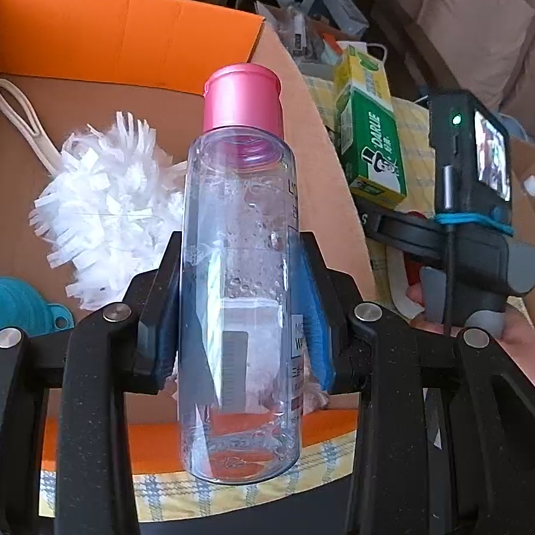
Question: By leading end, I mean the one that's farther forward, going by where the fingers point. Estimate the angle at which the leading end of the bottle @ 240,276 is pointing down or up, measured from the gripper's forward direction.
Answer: 45° up

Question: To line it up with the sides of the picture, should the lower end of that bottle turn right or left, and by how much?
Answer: 0°

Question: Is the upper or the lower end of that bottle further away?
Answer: the upper end

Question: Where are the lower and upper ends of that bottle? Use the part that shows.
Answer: 240,484 and 240,63

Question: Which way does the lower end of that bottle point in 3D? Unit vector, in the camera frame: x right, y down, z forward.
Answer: (0.02, 0.98, -0.19)

